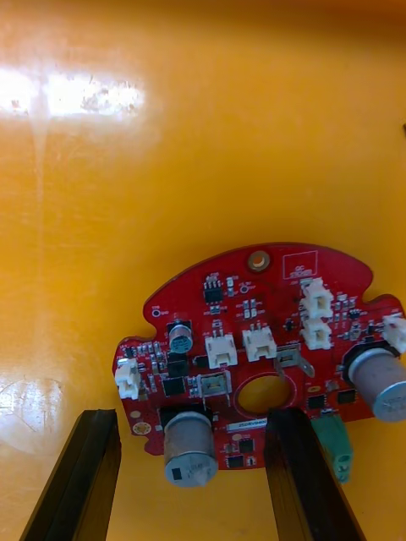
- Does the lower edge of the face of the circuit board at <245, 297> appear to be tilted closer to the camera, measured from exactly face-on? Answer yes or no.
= no
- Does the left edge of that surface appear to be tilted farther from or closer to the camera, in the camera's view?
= closer to the camera
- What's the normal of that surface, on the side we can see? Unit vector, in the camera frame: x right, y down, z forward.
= x=0.10, y=0.39, z=-0.92
